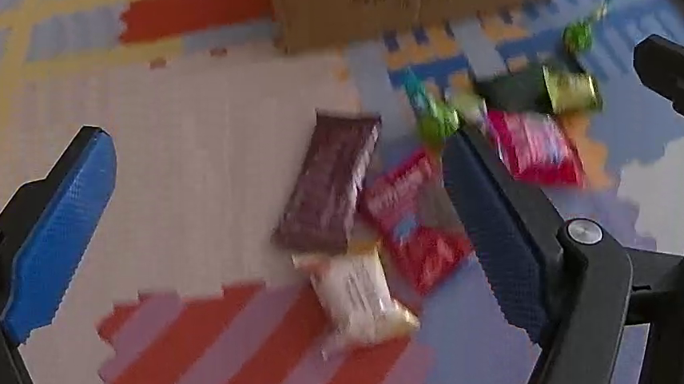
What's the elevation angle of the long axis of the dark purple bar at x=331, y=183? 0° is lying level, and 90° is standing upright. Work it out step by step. Ends: upper x=353, y=107; lower x=307, y=259
Axis, lower to upper (right, down, forward): (0.24, -0.88, 0.42)
Up: (-0.04, -0.44, -0.90)
Result: 0°
